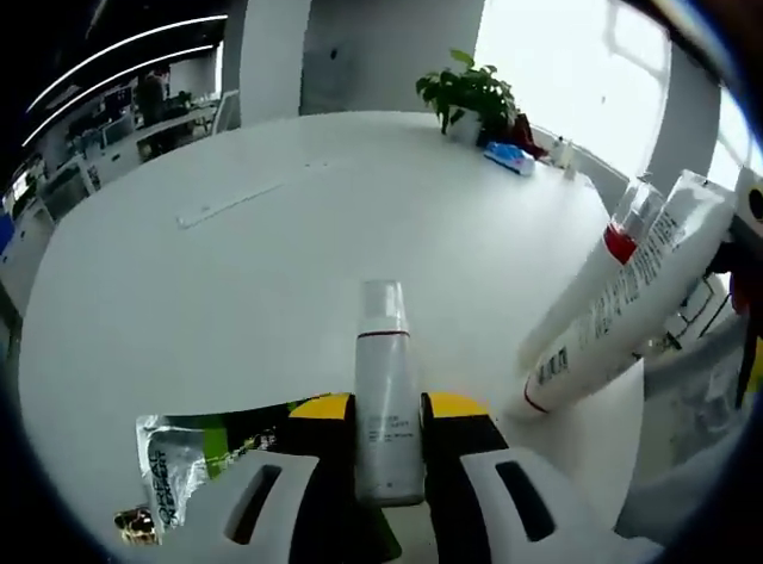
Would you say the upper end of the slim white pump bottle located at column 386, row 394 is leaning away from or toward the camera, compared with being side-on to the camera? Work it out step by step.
Ends: upper column 380, row 280; lower column 393, row 506
Axis, lower to upper (right, down, forward): (-0.04, -0.71, 0.70)
Result: Away from the camera.
